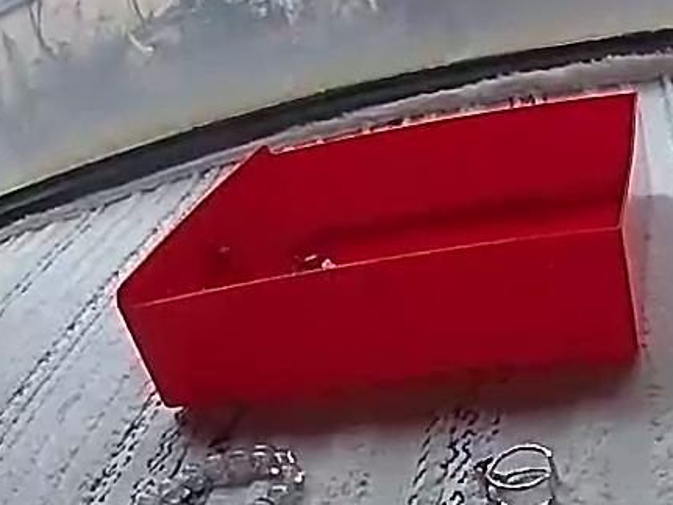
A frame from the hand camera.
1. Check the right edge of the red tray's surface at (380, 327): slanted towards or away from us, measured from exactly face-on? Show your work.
Normal (right, down, forward): (-0.28, 0.45, -0.85)
Result: Towards
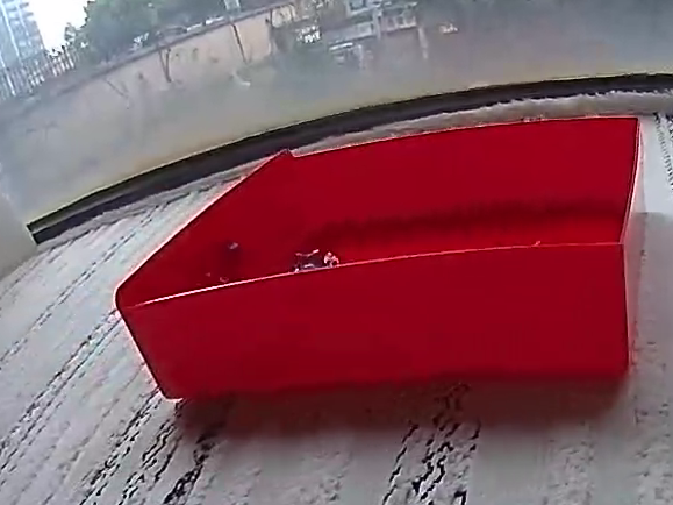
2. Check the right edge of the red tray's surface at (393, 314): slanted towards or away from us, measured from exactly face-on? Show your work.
Normal (right, down, forward): (-0.34, 0.47, -0.82)
Result: Towards
